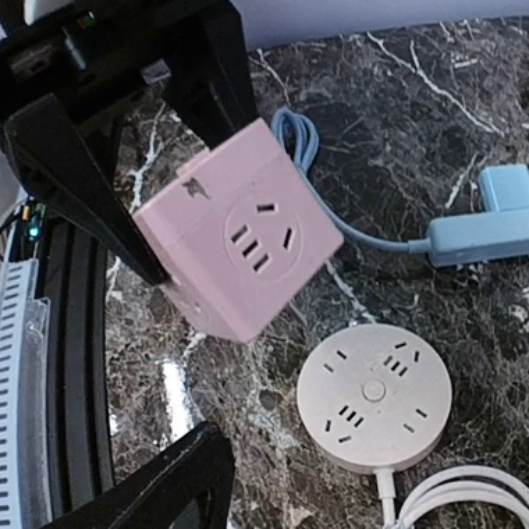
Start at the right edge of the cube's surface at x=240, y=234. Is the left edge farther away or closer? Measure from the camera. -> closer
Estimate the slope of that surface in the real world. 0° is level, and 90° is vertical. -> 49 degrees
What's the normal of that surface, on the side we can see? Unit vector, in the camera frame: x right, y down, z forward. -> (0.44, -0.05, -0.90)
